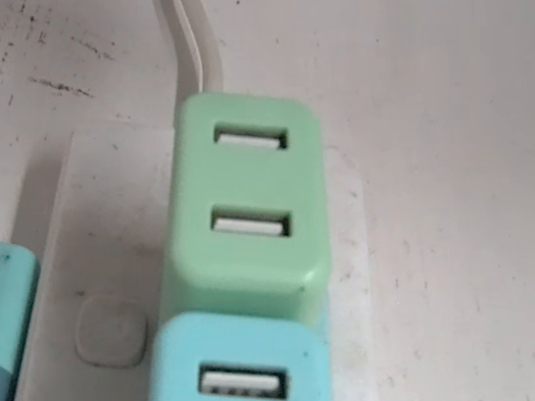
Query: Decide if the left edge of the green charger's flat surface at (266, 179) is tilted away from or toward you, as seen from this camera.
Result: toward
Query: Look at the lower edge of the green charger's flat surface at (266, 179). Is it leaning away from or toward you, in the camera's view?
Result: toward
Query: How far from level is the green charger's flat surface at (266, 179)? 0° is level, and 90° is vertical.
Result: 2 degrees
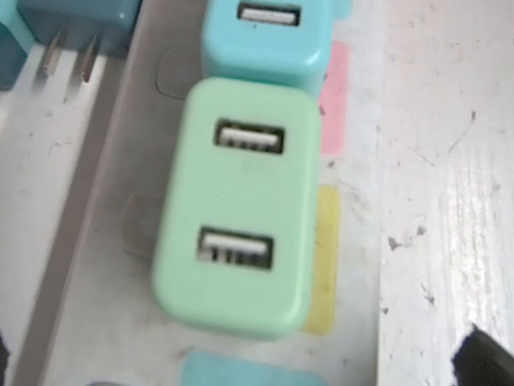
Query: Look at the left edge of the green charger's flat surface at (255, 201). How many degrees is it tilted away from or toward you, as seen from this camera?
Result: 6 degrees toward
